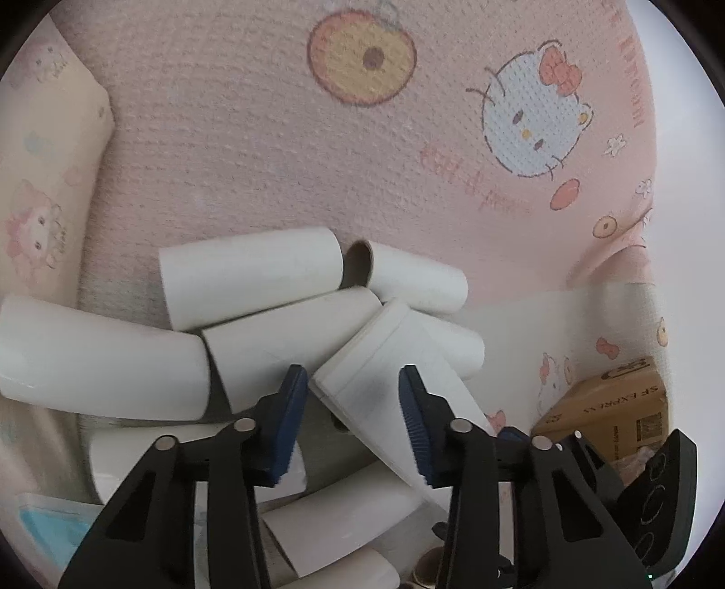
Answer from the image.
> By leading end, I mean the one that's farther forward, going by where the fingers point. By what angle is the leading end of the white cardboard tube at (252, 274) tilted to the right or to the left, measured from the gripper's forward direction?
Right by 53 degrees.
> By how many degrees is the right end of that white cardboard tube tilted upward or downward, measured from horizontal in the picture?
Up by 11 degrees.
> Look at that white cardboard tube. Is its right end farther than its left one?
Yes.
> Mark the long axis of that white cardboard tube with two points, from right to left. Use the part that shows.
(342, 258) and (164, 293)
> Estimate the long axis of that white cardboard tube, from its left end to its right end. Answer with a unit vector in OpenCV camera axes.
x=0.78, y=-0.20, z=0.60
